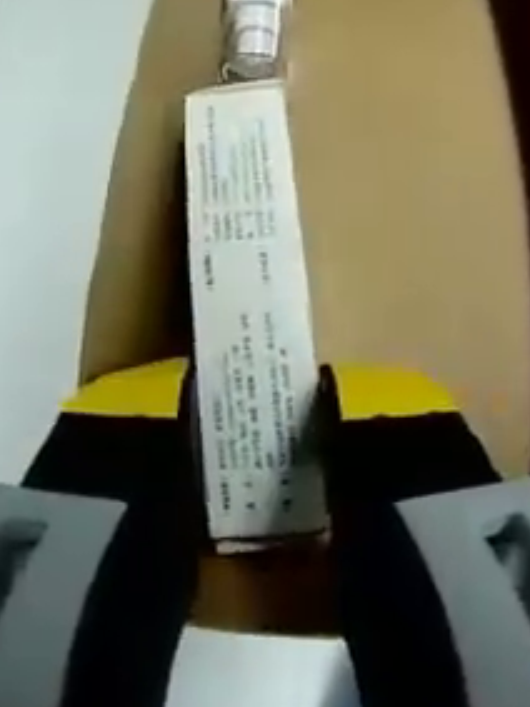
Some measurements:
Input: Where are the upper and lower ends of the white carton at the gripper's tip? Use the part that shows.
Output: (234,83) and (271,548)
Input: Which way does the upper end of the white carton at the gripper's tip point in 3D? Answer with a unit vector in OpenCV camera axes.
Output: x=-0.08, y=-0.99, z=0.09
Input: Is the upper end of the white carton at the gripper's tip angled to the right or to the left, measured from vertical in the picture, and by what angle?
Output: Left by 5°.
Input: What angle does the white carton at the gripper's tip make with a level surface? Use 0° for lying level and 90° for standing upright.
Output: 0°.
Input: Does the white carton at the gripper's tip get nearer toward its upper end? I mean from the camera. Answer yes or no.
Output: No.
